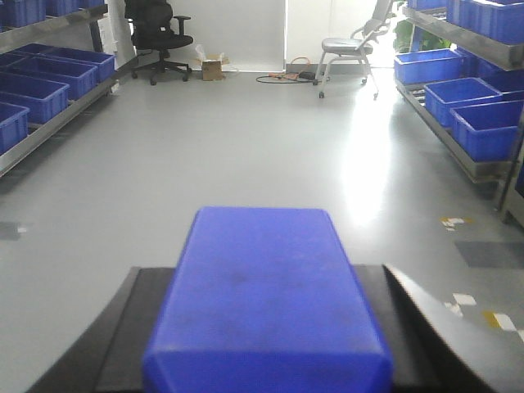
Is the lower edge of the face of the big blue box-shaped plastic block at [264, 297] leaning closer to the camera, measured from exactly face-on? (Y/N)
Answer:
Y
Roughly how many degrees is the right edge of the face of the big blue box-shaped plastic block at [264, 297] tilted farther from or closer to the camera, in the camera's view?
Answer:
Farther by 1 degree
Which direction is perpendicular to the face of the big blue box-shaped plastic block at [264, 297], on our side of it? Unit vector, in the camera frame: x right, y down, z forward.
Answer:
x=0.00, y=-0.90, z=-0.43
